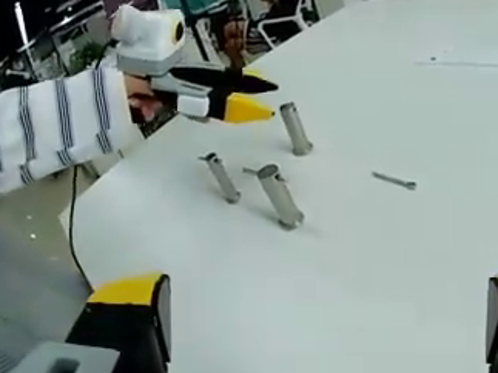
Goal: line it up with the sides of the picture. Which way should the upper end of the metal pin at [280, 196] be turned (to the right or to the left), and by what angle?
turn it 27 degrees right
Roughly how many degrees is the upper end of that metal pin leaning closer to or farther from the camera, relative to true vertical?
0 degrees
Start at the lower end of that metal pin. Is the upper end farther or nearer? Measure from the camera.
nearer
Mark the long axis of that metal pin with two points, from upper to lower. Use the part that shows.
[264, 166] and [295, 226]
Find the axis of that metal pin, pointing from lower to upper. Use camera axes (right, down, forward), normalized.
[-0.41, -0.73, -0.55]
